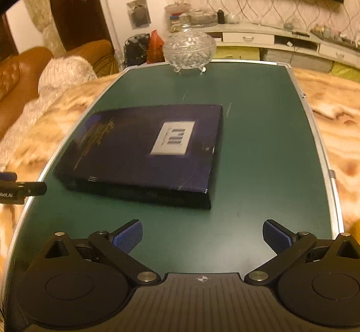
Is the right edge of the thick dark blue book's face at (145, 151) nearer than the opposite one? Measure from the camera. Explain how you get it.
Normal (right, down, forward): (-0.19, -0.61, -0.77)
Result: Yes.

